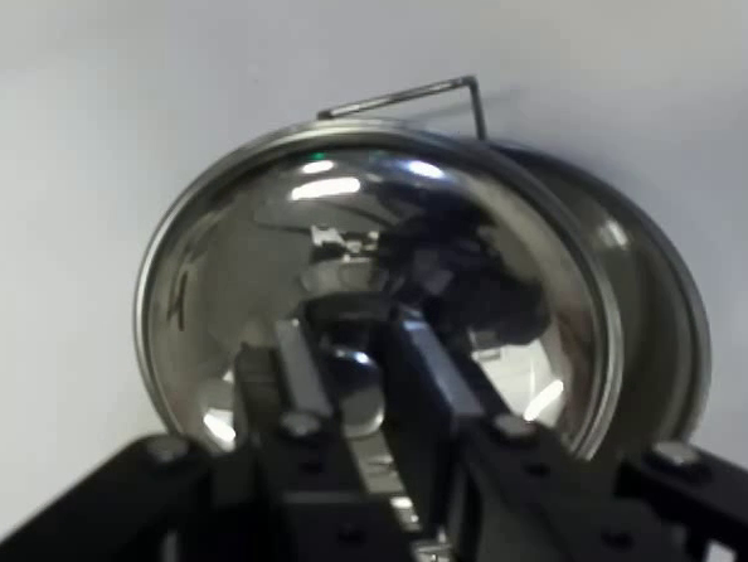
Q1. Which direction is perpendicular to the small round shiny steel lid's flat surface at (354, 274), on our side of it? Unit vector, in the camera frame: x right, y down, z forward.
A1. x=-0.02, y=0.22, z=-0.98

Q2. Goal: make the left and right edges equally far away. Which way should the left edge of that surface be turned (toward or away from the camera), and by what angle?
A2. Turn it toward the camera by 2°

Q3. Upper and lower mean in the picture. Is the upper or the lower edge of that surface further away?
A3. The lower edge

